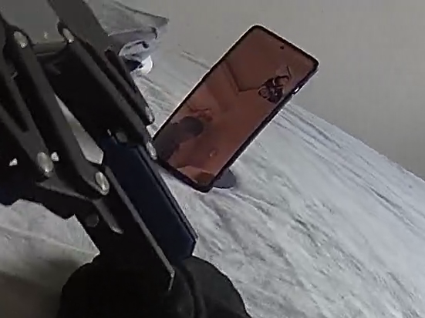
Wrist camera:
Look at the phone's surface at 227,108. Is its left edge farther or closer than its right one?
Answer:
Farther.
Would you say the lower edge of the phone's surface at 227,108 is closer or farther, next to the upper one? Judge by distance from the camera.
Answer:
Closer.
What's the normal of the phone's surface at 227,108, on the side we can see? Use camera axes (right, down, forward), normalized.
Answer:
(-0.21, -0.22, -0.95)
